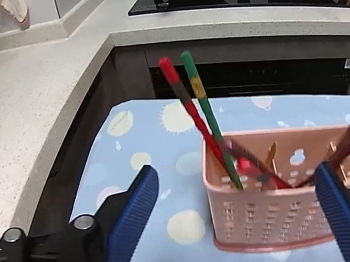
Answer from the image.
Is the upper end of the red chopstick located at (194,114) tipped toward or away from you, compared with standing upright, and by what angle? Away by 11°
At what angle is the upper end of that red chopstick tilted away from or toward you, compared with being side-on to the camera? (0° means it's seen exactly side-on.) Toward by 32°
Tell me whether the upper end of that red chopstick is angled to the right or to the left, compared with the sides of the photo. Left
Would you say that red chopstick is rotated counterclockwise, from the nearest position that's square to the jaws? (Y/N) Y
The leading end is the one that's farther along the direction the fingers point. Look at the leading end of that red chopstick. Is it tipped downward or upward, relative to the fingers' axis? Down
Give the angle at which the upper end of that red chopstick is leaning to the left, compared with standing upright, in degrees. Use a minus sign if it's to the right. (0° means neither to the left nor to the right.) 20
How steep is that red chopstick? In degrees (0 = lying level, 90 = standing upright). 67°
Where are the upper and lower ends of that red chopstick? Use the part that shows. (161,57) and (227,169)
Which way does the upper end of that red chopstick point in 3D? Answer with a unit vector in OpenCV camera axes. x=-0.48, y=-0.72, z=-0.51
